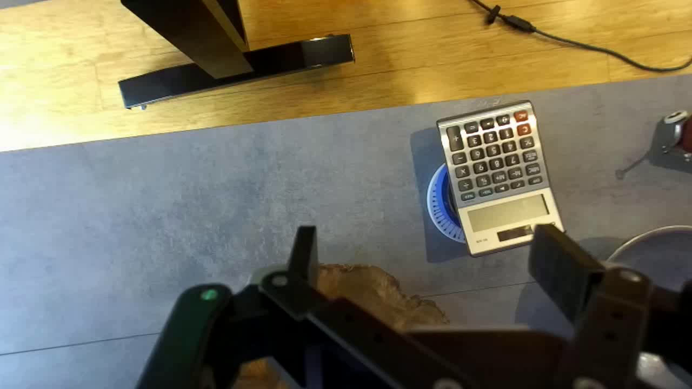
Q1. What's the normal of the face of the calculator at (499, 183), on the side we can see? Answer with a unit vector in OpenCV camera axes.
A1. (0.01, 0.05, -1.00)

